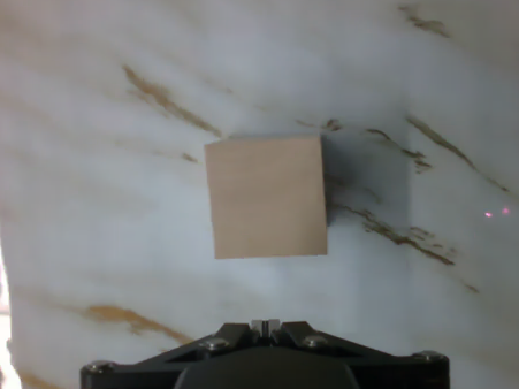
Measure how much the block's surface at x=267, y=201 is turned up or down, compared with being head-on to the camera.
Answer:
down by 11 deg
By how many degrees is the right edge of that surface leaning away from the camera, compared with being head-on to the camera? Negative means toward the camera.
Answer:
-6
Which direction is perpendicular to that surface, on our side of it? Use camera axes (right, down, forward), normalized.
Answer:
[-0.11, 0.18, -0.98]
